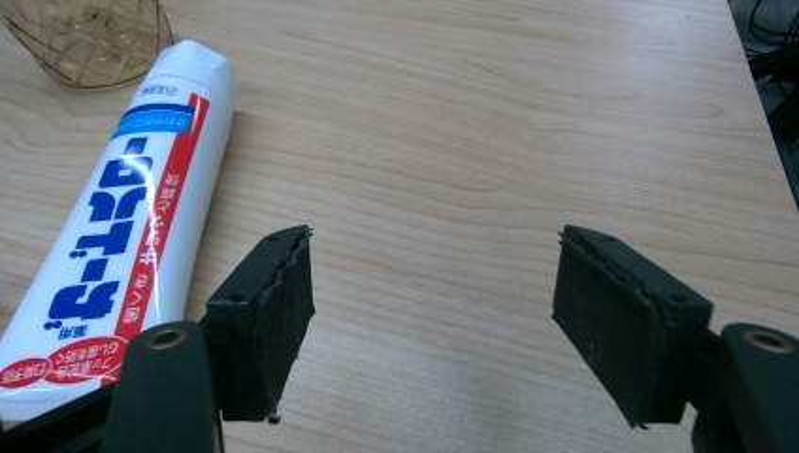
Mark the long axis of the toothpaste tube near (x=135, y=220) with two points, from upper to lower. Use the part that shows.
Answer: (x=217, y=53) and (x=34, y=422)
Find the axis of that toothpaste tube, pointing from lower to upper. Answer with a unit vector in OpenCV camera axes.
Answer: x=0.15, y=-0.88, z=0.44
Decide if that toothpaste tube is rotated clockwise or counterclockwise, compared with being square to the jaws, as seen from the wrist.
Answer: CW
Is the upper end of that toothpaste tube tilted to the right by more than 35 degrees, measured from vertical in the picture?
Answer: No
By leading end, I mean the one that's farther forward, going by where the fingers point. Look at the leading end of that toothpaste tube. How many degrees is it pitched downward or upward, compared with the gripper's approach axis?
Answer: 46 degrees up
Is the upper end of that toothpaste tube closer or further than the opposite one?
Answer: Further
